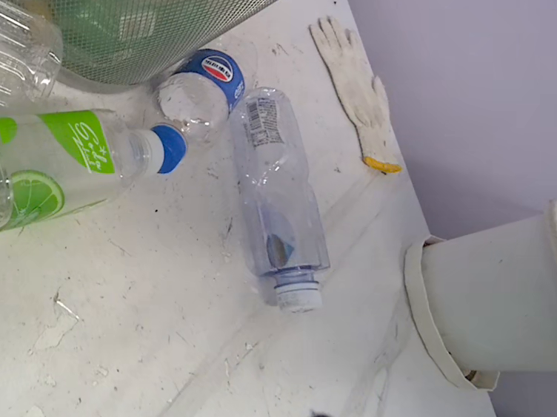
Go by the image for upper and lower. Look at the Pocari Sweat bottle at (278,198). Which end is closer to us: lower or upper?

lower

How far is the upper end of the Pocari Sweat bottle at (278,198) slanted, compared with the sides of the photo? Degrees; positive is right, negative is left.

-12

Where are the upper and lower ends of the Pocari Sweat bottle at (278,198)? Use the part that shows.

(255,90) and (301,312)

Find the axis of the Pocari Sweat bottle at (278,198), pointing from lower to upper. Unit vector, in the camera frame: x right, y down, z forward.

[-0.18, -0.95, 0.25]

